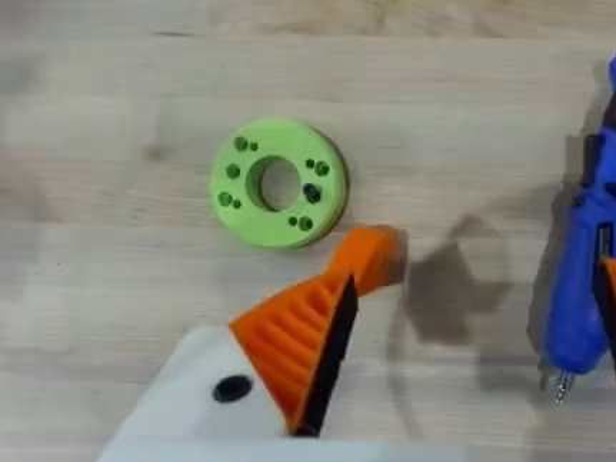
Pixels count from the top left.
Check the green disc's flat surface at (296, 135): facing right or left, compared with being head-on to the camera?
left
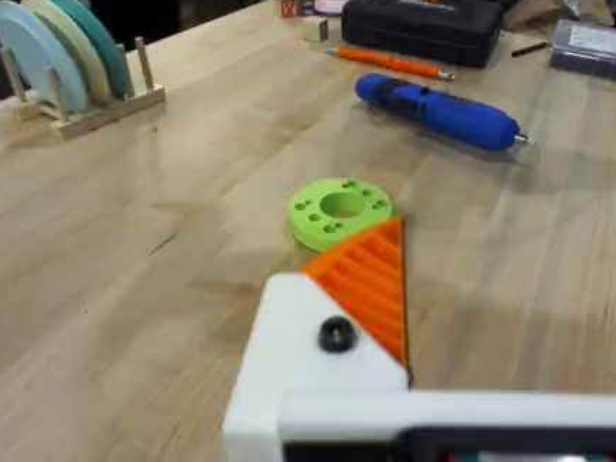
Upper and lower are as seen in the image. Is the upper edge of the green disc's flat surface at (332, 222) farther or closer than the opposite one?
farther
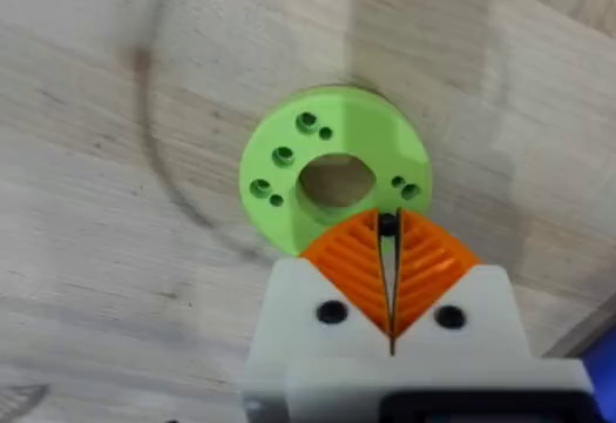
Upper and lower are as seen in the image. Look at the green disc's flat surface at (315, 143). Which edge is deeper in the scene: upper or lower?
lower
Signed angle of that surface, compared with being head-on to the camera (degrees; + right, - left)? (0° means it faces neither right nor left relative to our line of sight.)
-4
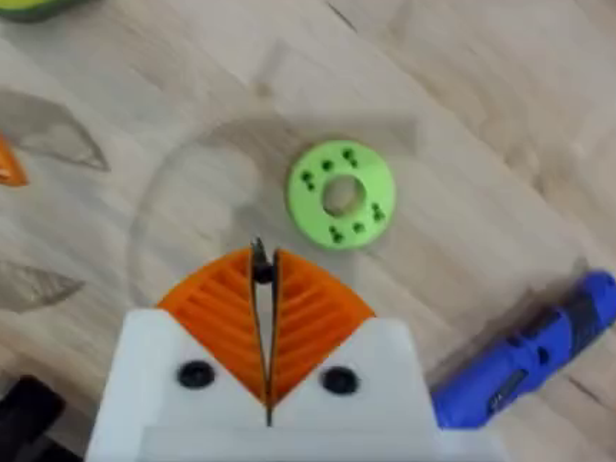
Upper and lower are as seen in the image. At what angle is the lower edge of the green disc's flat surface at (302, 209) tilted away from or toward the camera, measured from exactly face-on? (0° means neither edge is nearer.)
away by 8 degrees
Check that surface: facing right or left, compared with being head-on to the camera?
right
